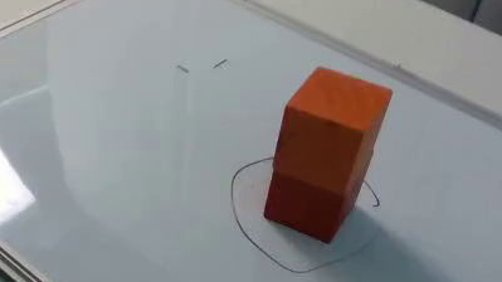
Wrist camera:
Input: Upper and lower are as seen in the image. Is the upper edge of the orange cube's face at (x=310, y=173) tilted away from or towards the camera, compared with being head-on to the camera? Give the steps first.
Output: Normal (right, down, forward): [-0.36, 0.57, -0.74]
Result: Towards the camera.
